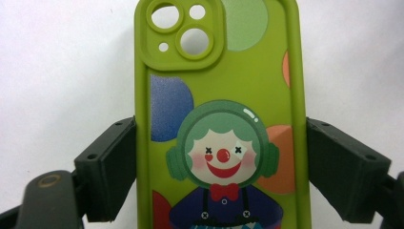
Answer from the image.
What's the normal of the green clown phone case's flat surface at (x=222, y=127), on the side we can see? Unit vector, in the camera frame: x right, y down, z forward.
(-0.02, -0.06, -1.00)
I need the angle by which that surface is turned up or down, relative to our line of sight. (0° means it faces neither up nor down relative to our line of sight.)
0 degrees
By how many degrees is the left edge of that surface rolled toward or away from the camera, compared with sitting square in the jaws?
1 degree away
